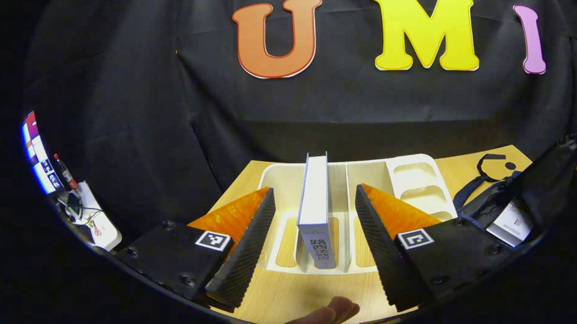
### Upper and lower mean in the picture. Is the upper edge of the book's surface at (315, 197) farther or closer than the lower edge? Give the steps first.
Normal (right, down, forward): [-0.20, -0.82, -0.53]
Result: farther

